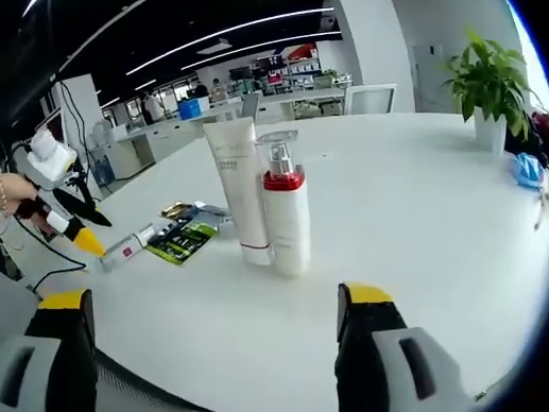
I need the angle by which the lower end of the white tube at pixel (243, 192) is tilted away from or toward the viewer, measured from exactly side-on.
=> Away by 24°
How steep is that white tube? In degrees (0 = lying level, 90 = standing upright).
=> 86°
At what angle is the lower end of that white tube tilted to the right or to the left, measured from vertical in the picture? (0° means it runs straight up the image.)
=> Right by 13°
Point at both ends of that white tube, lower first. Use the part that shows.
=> (259, 266) and (225, 119)
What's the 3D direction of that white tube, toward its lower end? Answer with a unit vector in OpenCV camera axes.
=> [0.15, 0.88, 0.45]
